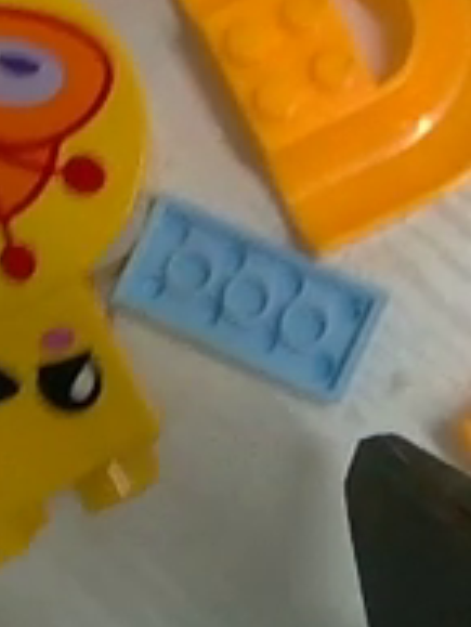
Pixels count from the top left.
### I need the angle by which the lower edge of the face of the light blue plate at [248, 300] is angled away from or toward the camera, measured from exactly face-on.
3 deg toward

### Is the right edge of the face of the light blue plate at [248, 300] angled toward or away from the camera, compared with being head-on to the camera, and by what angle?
3 deg away

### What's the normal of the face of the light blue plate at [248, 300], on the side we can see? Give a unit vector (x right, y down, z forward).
[0.05, -0.04, -1.00]

